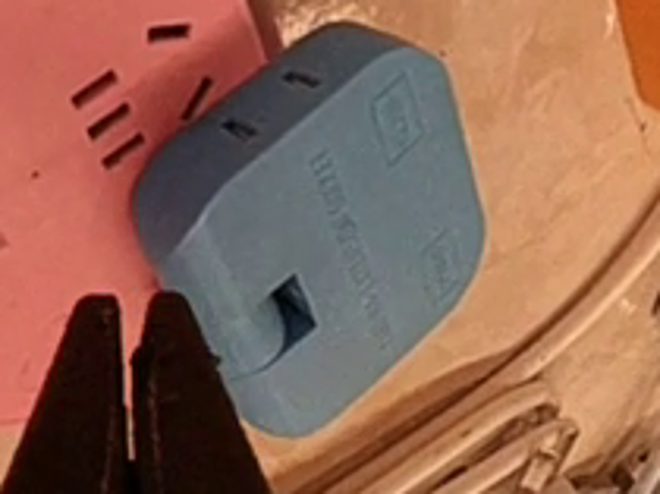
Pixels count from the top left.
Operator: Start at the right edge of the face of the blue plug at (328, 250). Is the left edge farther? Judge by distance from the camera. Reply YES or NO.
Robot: NO
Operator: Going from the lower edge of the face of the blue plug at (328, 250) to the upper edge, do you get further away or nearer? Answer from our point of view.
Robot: Nearer
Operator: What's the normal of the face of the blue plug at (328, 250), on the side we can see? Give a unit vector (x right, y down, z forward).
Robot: (0.63, 0.48, -0.61)
